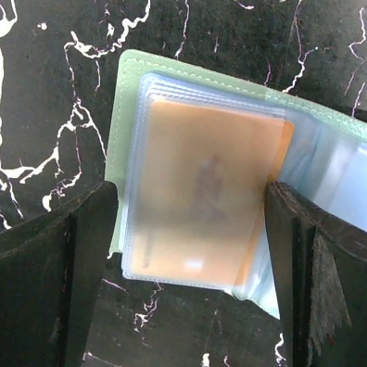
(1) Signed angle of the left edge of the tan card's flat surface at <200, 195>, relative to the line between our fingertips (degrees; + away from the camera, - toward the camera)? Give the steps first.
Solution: Normal (right, down, forward): (-0.10, 0.51, -0.86)
Line between the fingertips: (1.00, 0.00, -0.04)
Result: 4
